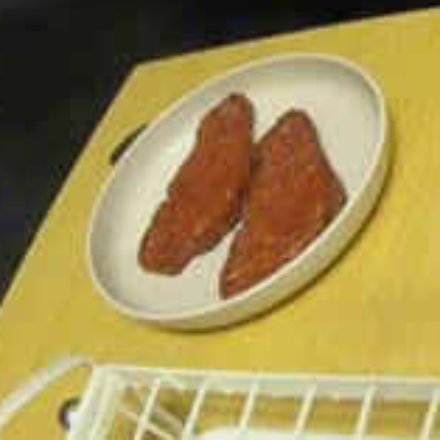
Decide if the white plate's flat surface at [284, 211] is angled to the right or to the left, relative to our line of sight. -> Left.
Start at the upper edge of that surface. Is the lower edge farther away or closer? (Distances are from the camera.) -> Closer.
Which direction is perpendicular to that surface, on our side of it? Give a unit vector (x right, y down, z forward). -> x=-0.59, y=-0.51, z=-0.63
